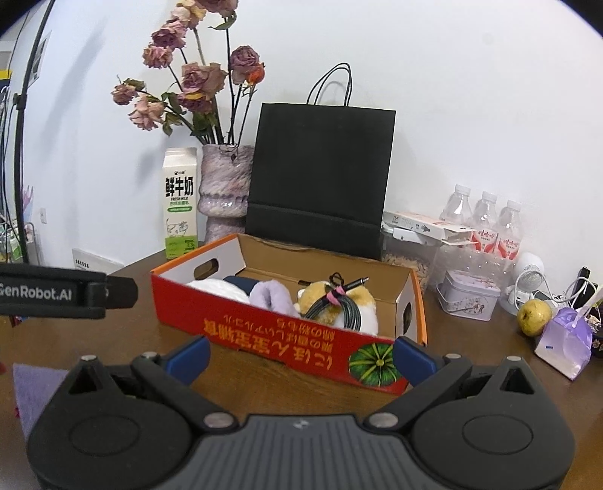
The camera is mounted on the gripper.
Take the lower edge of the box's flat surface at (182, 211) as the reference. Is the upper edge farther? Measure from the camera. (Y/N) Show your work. Normal (right, down, forward): (0.35, 0.29, -0.89)
Result: N
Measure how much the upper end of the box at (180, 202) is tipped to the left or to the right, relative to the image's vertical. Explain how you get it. Ends: upper (180, 147); lower (183, 257)
Result: 1 deg left
